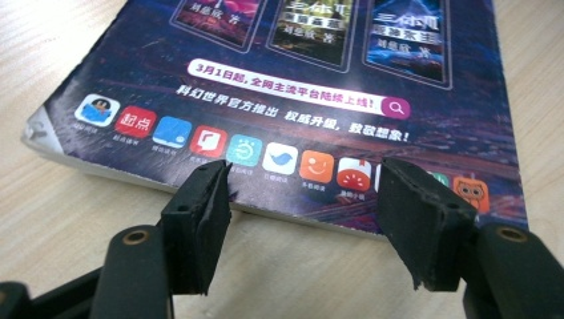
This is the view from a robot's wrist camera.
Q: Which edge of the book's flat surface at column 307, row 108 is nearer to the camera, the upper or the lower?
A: Lower
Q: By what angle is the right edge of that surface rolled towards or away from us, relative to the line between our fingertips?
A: Away by 3 degrees
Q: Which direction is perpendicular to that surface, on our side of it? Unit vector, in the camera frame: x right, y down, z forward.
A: [0.05, -0.43, -0.90]
